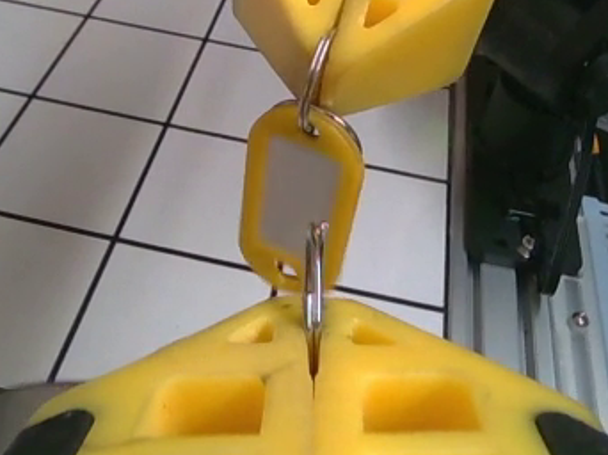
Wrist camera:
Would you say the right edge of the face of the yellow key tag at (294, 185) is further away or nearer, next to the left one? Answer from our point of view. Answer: nearer
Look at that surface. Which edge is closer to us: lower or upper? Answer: the upper edge
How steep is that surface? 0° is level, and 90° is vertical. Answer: 72 degrees
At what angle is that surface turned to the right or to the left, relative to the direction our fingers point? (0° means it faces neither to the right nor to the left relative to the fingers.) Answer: 24 degrees to the left
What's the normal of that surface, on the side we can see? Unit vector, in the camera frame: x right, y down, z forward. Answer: x=-0.40, y=0.46, z=-0.79
